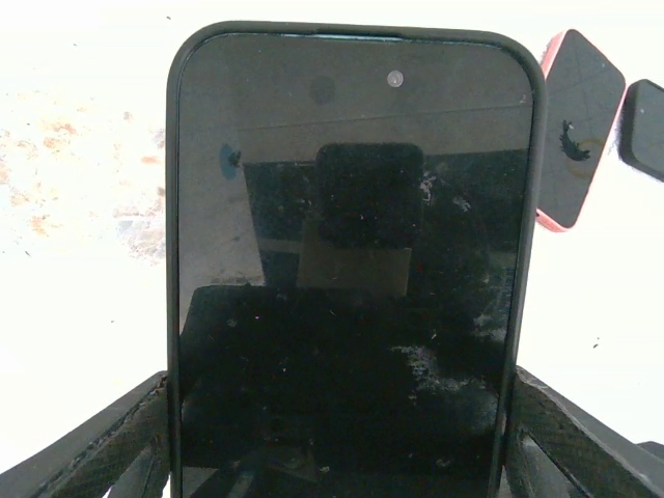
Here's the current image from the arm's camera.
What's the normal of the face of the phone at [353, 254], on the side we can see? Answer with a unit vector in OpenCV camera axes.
[-0.03, 0.10, -1.00]
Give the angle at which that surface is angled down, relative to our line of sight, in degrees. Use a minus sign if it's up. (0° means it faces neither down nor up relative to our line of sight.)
6
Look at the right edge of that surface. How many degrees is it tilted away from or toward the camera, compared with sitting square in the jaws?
toward by 1°
